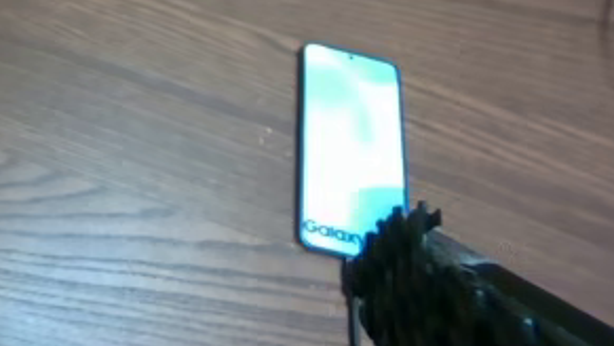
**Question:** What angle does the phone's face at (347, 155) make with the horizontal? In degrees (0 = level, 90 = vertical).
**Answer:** 1°

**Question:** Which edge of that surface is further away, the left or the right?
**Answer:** Right

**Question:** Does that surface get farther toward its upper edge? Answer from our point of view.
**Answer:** Yes

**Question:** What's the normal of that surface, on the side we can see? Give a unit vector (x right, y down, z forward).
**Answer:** [0.46, -0.29, -0.84]

